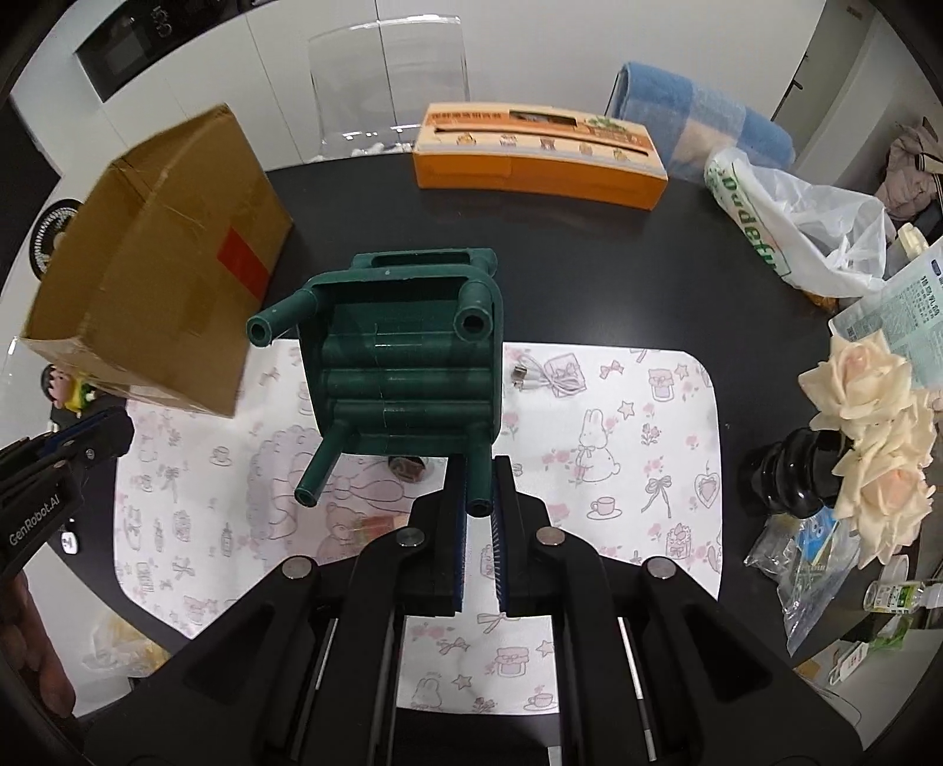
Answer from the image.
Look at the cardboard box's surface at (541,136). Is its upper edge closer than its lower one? No
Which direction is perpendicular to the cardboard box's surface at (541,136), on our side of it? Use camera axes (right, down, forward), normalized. [-0.02, -0.27, -0.96]
